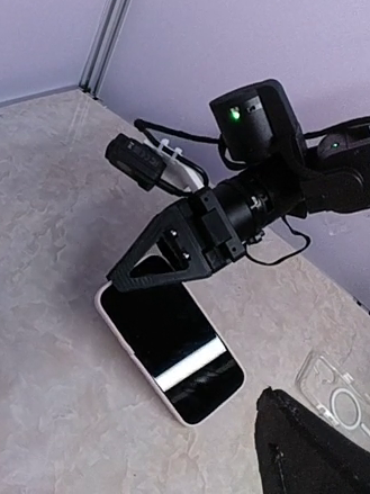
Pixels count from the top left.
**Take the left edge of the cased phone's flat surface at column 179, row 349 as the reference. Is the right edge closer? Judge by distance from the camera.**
no

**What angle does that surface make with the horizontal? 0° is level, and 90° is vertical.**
26°

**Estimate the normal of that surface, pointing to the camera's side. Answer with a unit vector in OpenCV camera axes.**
(0.43, -0.28, -0.86)

